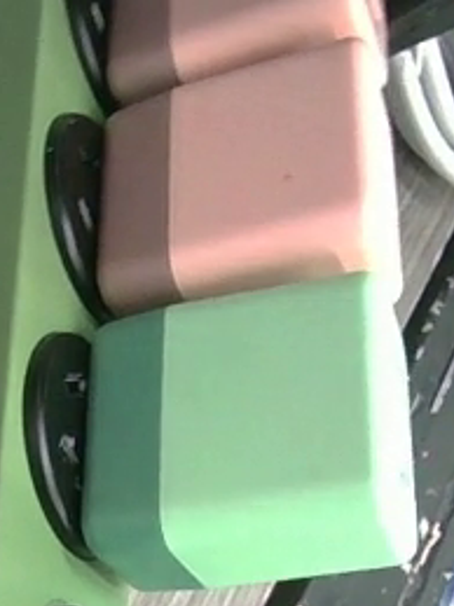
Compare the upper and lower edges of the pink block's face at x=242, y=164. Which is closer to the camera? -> Lower
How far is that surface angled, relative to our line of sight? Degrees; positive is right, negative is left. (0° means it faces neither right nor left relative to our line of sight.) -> -16
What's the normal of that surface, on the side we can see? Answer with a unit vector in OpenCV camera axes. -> [-0.21, -0.54, -0.81]
